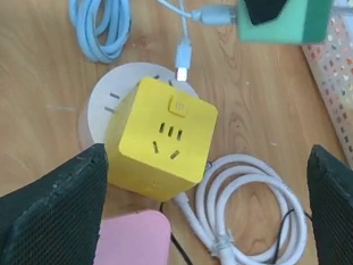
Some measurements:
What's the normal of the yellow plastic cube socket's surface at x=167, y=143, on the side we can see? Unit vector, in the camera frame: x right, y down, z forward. x=0.40, y=-0.31, z=-0.87
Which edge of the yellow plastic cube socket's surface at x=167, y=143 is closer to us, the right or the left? left
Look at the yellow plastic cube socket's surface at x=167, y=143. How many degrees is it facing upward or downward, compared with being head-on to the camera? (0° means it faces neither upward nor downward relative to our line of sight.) up by 18 deg
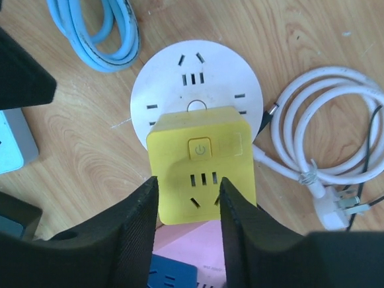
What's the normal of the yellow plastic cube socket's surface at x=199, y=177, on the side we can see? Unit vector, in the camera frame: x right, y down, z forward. x=0.00, y=0.26, z=-0.96
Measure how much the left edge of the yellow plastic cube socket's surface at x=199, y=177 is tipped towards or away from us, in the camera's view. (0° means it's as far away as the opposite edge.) towards by 1 deg
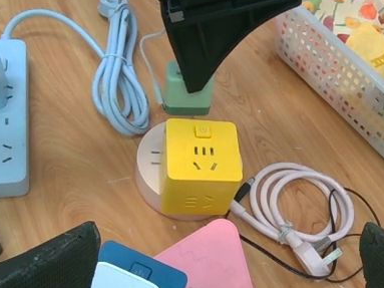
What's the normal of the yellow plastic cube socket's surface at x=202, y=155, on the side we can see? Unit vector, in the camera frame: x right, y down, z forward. x=0.15, y=-0.57, z=-0.80
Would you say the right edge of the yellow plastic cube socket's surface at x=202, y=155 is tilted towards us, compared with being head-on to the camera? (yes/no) no
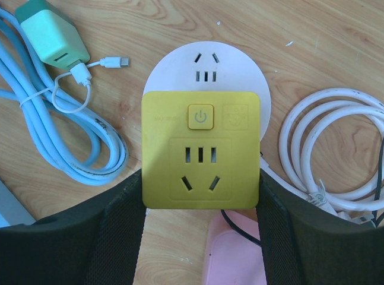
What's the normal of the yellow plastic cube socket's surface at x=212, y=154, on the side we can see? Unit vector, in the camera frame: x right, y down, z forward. x=-0.09, y=0.06, z=-0.99
